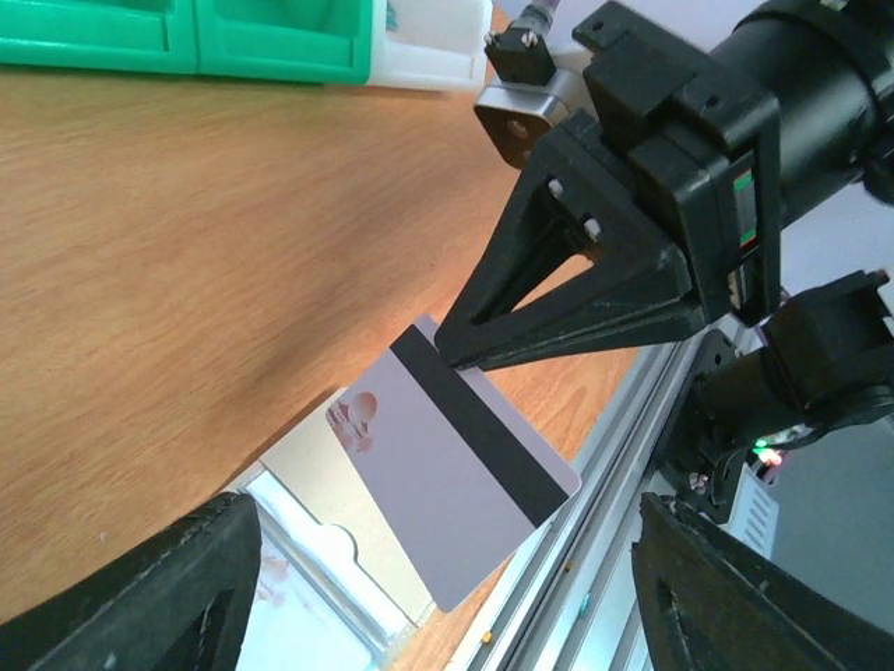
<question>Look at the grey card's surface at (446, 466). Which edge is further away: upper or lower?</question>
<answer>Upper.</answer>
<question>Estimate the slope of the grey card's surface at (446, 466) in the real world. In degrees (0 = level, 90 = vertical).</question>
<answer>61°.</answer>
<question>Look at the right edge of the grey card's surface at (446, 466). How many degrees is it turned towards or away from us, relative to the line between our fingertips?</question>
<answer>30° towards.</answer>
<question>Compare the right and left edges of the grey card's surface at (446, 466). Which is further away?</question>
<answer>Left.</answer>
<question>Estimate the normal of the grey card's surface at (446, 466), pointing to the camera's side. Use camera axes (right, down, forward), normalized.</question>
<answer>(-0.49, -0.32, -0.81)</answer>
